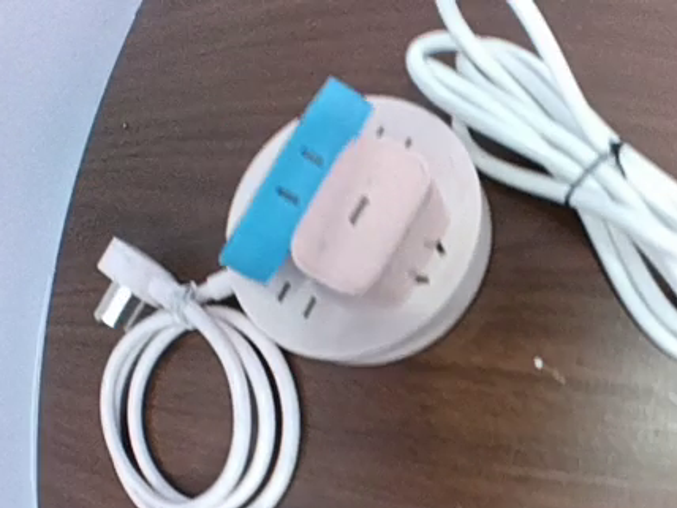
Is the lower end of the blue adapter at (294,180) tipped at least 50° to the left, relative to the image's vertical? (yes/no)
No
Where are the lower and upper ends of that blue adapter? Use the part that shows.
(242,275) and (352,88)
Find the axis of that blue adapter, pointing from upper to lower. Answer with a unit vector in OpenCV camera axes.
[-0.48, 0.88, -0.01]
